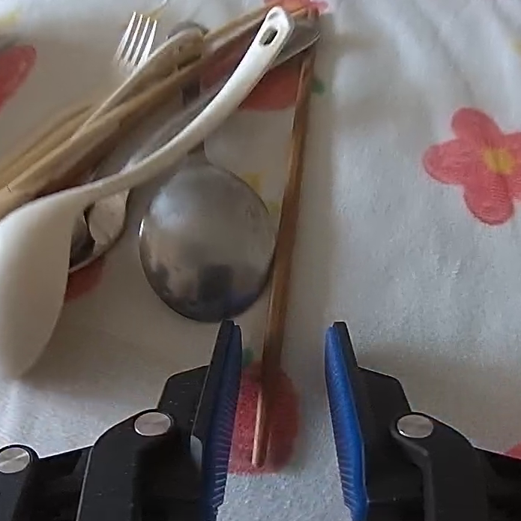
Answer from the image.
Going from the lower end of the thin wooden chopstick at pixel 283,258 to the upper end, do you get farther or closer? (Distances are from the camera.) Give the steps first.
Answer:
Ends: upper 310,47; lower 256,469
Axis, lower to upper (right, down, forward): x=0.14, y=-0.88, z=0.45
Result: Farther.
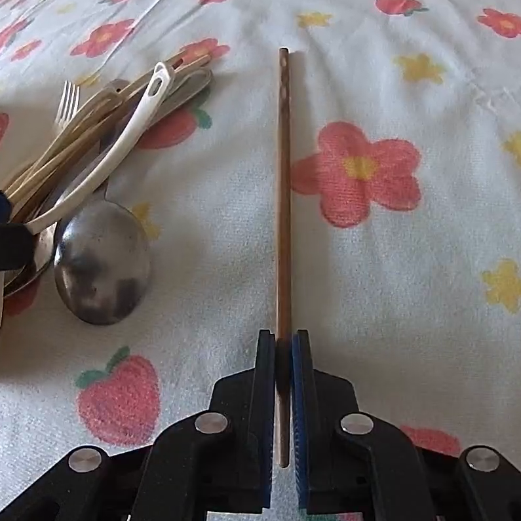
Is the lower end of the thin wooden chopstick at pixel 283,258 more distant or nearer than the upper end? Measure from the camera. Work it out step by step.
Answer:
Ends: lower 283,468; upper 283,48
Axis, upper to lower (right, down, forward): x=-0.03, y=0.87, z=-0.50
Result: Nearer.
